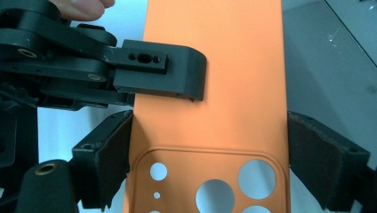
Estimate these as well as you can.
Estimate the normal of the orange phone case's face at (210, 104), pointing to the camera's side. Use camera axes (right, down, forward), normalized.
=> x=-0.03, y=-0.23, z=-0.97
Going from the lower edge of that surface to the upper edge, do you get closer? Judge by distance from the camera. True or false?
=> False.
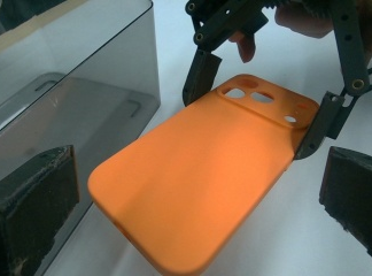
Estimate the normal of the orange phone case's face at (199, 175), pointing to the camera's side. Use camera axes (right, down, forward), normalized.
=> x=0.00, y=-0.71, z=-0.70
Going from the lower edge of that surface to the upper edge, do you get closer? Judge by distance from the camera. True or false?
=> False.
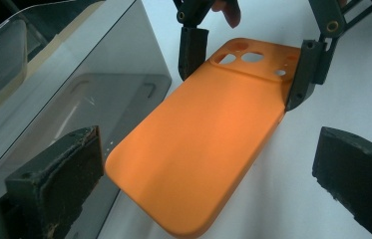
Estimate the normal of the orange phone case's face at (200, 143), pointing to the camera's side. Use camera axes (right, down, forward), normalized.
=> x=-0.23, y=-0.62, z=-0.75
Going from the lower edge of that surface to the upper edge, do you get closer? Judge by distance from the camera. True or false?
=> False.
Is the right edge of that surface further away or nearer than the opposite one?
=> Nearer.
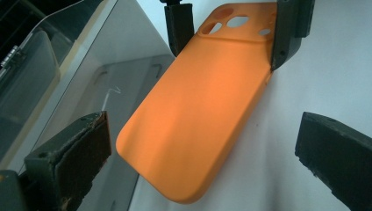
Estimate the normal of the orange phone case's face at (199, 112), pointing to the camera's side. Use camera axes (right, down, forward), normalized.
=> x=-0.40, y=-0.49, z=-0.77
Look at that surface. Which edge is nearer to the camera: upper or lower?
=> The lower edge.
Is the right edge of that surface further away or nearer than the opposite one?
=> Nearer.
